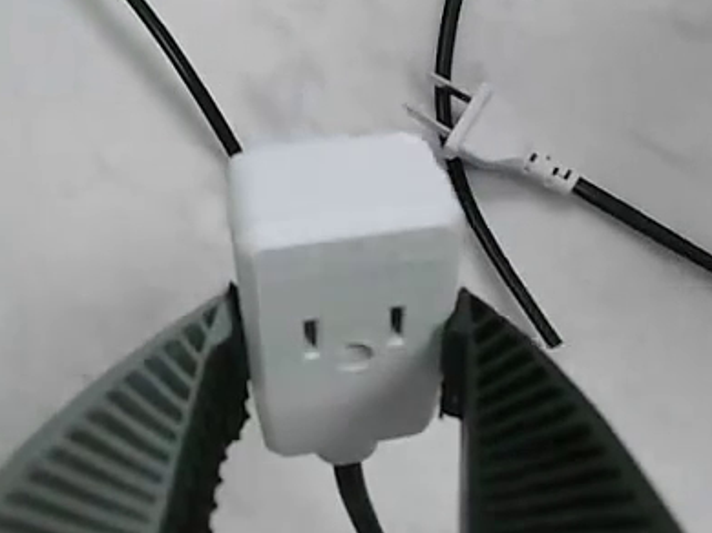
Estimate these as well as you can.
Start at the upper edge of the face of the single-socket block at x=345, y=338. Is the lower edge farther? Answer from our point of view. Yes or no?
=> yes
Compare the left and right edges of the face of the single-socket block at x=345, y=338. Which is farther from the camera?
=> right
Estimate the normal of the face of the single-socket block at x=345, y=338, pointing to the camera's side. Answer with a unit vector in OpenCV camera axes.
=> [0.17, 0.66, -0.73]
